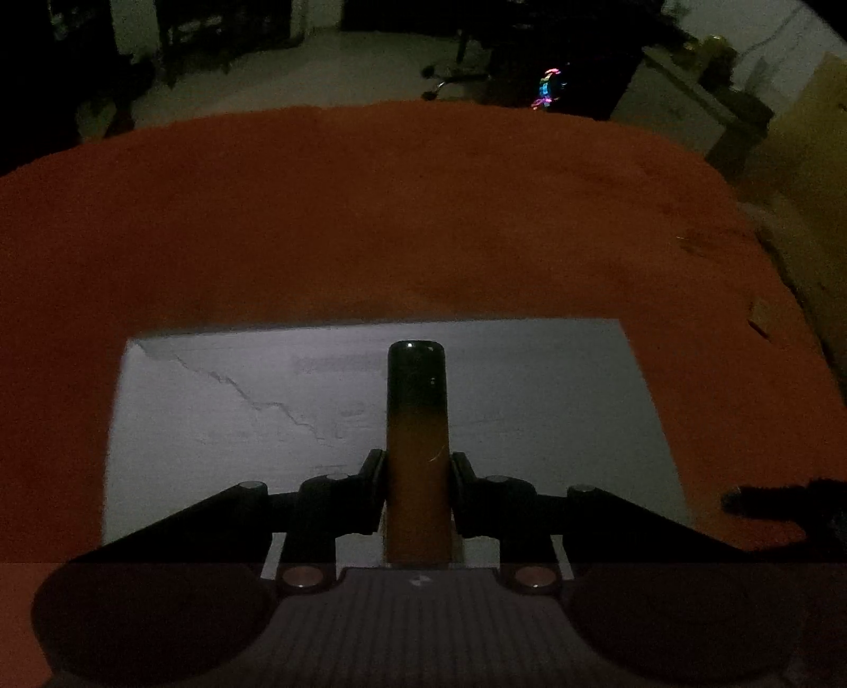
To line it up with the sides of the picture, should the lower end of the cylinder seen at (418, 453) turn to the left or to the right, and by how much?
turn it 1° left

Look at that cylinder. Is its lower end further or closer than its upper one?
closer

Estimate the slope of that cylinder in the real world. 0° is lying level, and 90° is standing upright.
0°

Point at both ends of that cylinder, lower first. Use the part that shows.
(421, 566) and (416, 340)

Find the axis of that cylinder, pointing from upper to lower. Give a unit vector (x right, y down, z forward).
[0.02, 0.86, -0.51]

